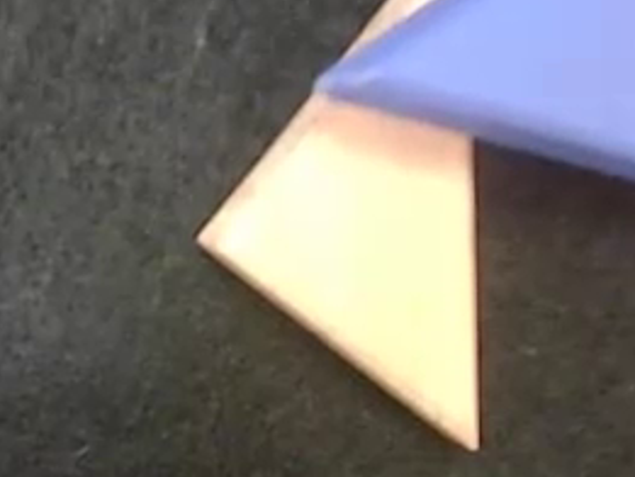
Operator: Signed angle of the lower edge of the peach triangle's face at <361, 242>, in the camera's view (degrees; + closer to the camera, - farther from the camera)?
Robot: -7
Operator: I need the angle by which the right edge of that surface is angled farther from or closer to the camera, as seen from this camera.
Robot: farther from the camera by 19 deg
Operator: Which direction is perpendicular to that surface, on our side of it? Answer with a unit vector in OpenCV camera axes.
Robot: (0.29, 0.12, -0.95)
